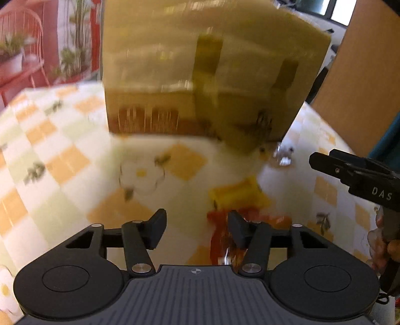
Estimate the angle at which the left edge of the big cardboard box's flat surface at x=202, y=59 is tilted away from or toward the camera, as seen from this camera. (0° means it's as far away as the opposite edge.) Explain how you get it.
Normal (right, down, forward): [0.15, 0.74, -0.65]
Result: 10° toward.
